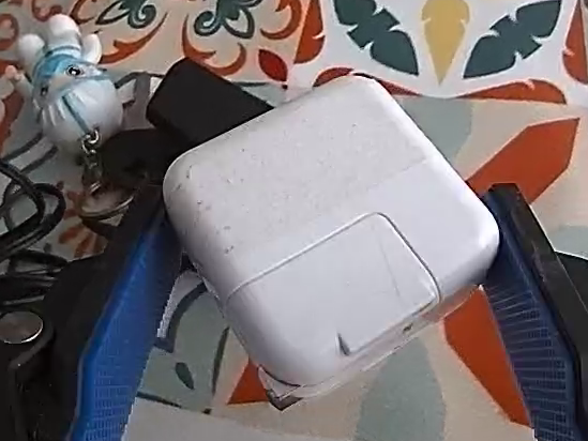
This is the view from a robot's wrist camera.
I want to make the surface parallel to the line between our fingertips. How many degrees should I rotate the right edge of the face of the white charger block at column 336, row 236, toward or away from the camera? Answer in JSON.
{"turn": "toward", "degrees": 2}
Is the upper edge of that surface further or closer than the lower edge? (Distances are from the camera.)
further
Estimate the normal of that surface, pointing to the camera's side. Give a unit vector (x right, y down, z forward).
x=-0.01, y=-0.37, z=-0.93
